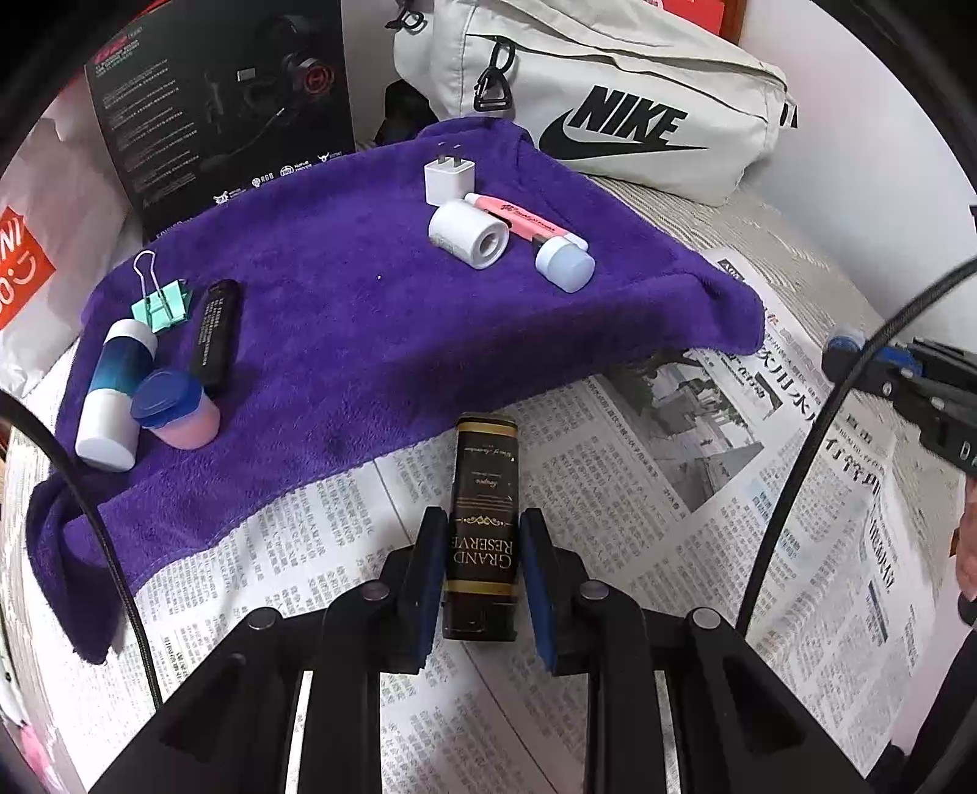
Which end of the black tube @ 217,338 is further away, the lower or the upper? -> The upper end.
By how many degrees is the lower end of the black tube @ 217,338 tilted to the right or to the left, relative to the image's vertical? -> 11 degrees to the left.
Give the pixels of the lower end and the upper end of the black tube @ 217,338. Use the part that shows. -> 208,398 and 230,279
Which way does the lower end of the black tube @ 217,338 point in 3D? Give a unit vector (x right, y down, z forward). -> (0.31, 0.81, -0.50)
